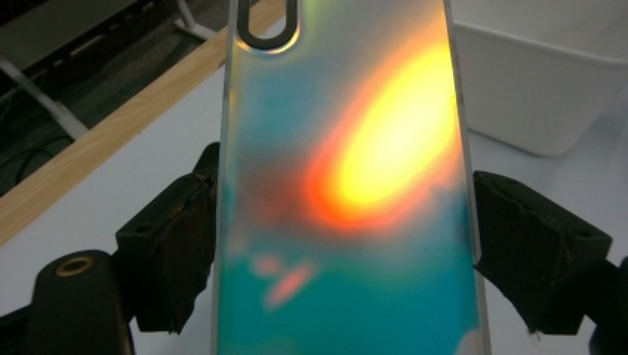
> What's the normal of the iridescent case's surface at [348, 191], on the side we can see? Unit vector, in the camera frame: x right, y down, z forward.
x=0.01, y=-0.16, z=-0.99
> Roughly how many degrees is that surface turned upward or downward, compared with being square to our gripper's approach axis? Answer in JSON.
{"direction": "up", "degrees": 26}
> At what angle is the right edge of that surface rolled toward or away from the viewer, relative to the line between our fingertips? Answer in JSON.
{"direction": "none", "degrees": 0}
